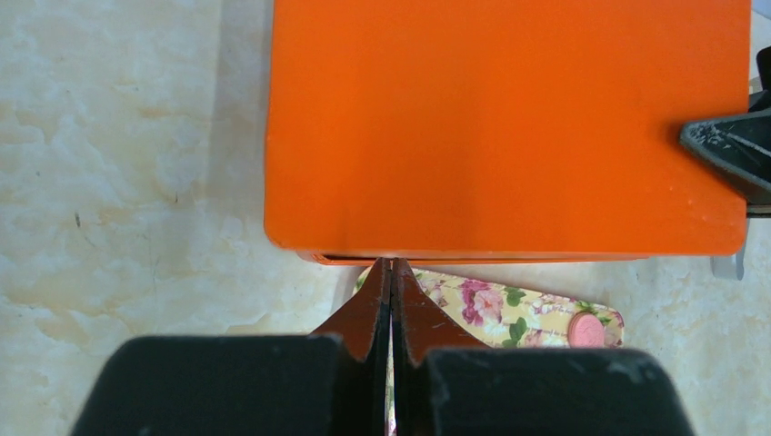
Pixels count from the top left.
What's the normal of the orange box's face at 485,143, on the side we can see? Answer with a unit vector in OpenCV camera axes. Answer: [0.16, -0.01, -0.99]
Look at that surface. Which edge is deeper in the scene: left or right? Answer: Right.
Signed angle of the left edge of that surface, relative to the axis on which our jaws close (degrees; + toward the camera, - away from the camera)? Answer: 10
